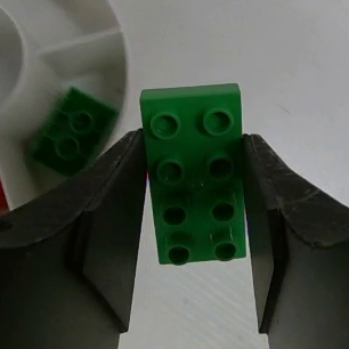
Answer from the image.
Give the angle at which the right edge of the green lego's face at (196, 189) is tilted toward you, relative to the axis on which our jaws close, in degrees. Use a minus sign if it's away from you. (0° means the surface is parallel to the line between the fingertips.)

-4

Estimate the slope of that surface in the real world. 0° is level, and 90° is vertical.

28°.

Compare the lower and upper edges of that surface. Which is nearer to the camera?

Upper.

